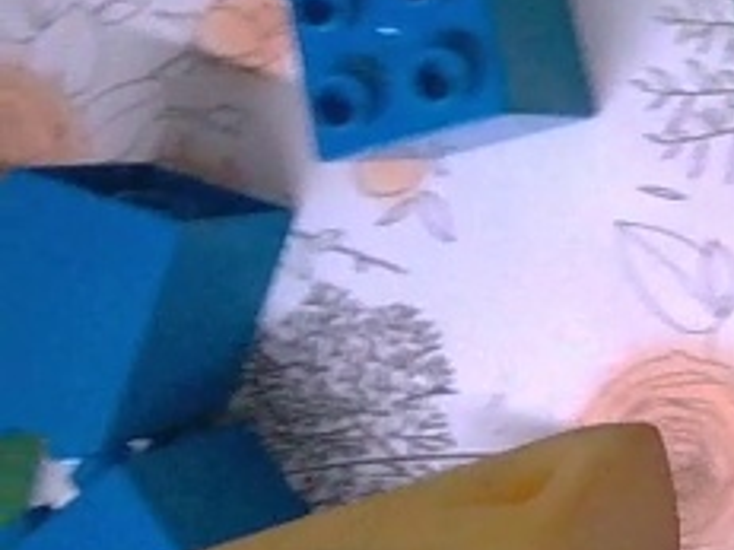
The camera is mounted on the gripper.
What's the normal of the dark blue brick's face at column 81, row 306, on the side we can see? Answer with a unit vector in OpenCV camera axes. (-0.49, 0.08, -0.87)
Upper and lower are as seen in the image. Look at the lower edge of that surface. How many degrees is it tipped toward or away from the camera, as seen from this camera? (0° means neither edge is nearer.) 6° away from the camera
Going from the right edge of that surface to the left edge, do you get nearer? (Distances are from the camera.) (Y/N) N
